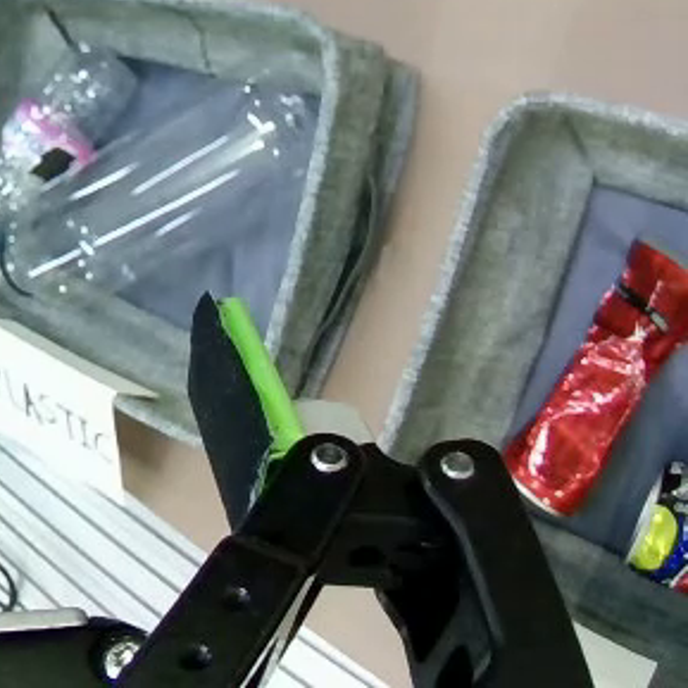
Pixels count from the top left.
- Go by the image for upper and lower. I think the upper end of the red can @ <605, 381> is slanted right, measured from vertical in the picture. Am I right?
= yes
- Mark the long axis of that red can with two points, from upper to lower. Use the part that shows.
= <672, 257> and <528, 499>
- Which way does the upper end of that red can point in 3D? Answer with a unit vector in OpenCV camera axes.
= [0.57, -0.82, 0.00]
